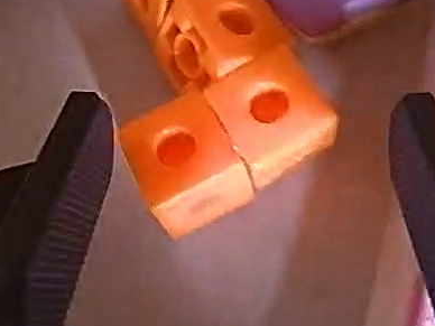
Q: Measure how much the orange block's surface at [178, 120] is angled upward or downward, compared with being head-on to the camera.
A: upward by 19°
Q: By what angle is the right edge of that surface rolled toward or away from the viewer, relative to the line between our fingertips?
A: toward the viewer by 5°
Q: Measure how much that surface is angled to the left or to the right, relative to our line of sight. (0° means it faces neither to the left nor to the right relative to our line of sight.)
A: to the left by 11°
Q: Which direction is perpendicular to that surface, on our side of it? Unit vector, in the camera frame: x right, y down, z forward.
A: [-0.13, -0.25, -0.96]
